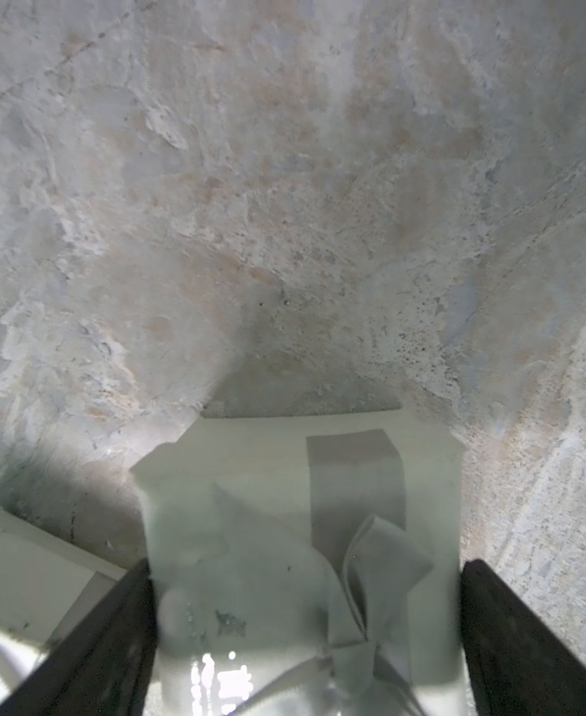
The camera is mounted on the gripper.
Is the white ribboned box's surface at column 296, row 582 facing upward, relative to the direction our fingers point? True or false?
true

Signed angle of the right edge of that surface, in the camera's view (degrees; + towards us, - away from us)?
0

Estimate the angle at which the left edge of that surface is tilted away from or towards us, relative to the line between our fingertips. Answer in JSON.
{"direction": "towards", "degrees": 1}

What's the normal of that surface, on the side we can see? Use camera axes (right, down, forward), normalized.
[-0.02, 0.04, -1.00]

